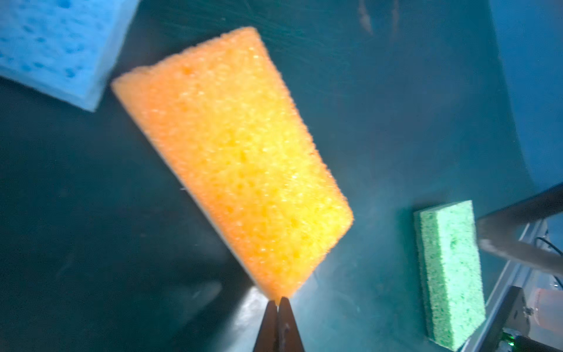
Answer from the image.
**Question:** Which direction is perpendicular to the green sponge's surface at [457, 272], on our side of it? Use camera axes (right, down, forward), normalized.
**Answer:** (0.46, -0.12, -0.88)

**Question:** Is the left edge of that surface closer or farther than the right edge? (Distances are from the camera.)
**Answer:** Closer.

